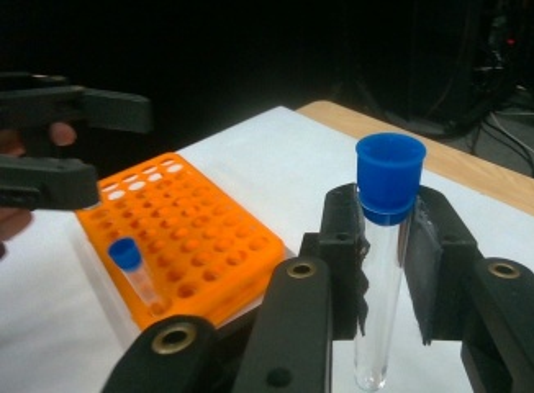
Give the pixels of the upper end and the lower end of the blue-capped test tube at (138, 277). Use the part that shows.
(117, 240) and (160, 313)

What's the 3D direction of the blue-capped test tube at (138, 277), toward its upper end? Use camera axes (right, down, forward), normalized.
(-0.02, -0.66, -0.75)

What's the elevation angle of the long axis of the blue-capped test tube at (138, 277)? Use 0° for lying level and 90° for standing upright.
75 degrees

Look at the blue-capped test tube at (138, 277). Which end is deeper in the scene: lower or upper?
lower

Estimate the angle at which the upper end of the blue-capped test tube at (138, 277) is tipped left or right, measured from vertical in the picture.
31 degrees left

